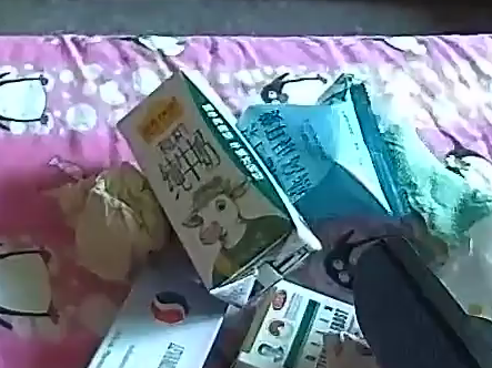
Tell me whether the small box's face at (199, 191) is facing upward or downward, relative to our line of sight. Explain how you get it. Normal (right, down, forward): x=-0.46, y=-0.37, z=-0.81
Result: upward
